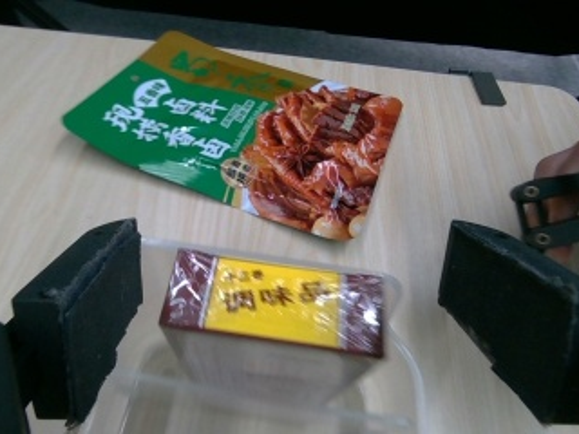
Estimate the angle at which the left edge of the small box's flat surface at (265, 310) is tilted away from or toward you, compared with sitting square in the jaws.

toward by 3°

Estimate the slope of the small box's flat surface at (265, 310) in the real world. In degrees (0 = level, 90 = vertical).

5°

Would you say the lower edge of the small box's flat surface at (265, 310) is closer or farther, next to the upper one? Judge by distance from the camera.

closer

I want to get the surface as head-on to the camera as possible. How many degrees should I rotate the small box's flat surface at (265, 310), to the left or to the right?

turn it left by 5°

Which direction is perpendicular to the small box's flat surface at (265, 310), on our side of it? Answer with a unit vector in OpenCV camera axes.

x=0.13, y=-0.48, z=-0.86

